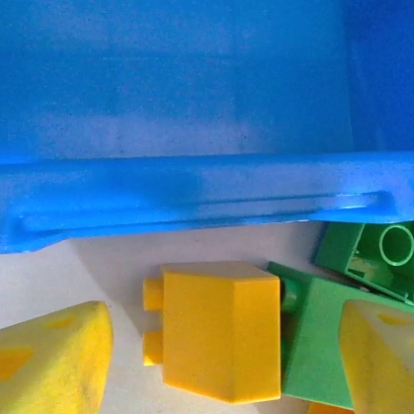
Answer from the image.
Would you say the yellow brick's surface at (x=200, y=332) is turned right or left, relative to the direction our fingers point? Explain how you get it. Normal (right, down, forward): x=-0.55, y=-0.03, z=-0.83
Fingers: x=0.03, y=-0.50, z=0.86
Result: Left
